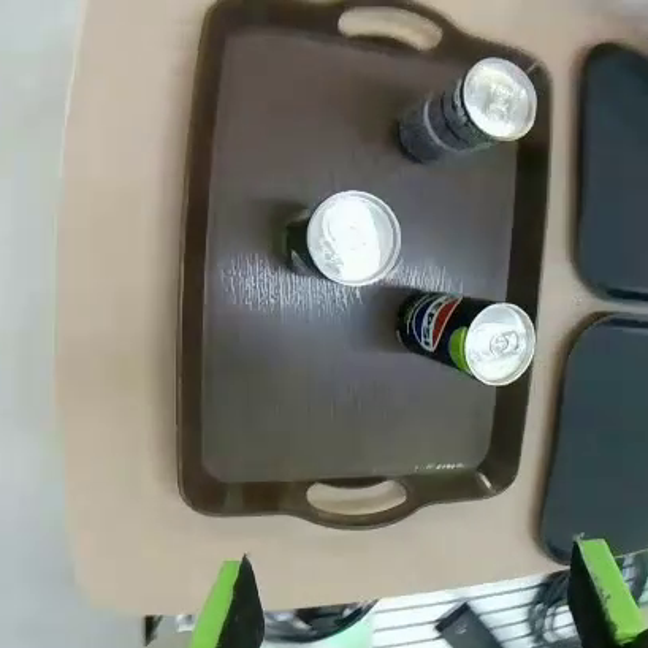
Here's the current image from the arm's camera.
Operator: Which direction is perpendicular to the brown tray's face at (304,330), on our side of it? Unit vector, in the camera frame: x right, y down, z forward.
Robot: x=0.24, y=0.12, z=-0.96
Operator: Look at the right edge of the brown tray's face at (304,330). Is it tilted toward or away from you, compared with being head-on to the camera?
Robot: Away
